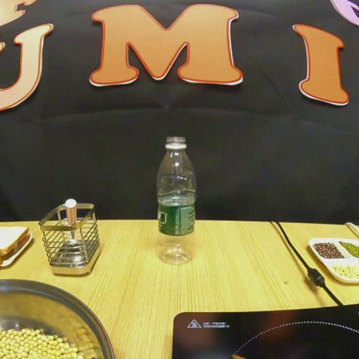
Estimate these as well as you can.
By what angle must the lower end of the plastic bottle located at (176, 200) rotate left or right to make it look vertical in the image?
Turn it right by 1 deg.
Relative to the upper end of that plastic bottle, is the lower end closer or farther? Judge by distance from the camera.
Farther.
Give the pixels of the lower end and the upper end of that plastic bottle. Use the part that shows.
(175, 263) and (177, 137)
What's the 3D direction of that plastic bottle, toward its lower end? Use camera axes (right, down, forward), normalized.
(-0.02, 0.99, 0.10)
